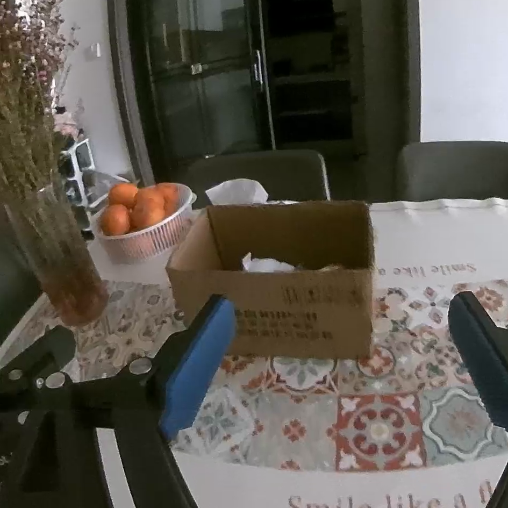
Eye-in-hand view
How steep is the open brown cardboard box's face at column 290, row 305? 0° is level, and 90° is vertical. 90°
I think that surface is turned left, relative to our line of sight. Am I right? Yes
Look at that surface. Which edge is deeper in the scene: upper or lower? Lower
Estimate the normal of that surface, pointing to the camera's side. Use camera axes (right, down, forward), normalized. (-0.25, 0.60, -0.76)
